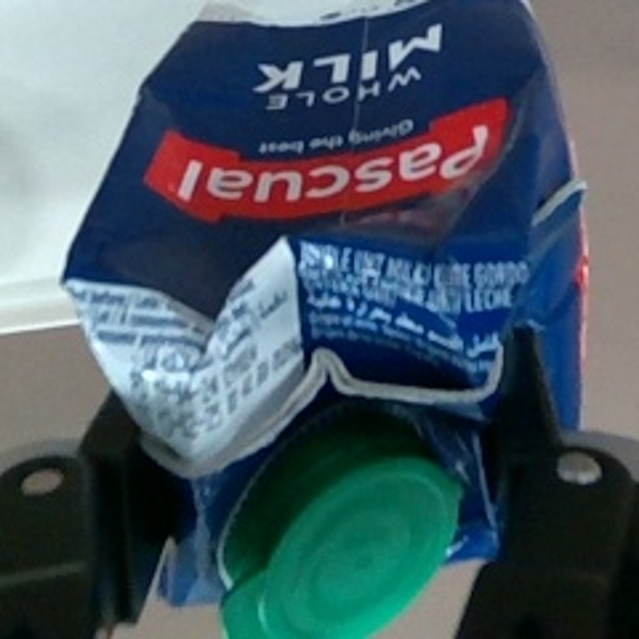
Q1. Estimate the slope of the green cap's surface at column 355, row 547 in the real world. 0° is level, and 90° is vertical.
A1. 23 degrees

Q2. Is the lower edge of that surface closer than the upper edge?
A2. No

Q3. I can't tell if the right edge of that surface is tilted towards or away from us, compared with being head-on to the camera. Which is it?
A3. Away

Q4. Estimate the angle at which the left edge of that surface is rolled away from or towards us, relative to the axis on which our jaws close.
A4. 18 degrees towards

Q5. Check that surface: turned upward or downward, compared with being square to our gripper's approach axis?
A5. Down

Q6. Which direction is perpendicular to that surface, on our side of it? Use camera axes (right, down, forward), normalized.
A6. [0.25, 0.59, -0.77]

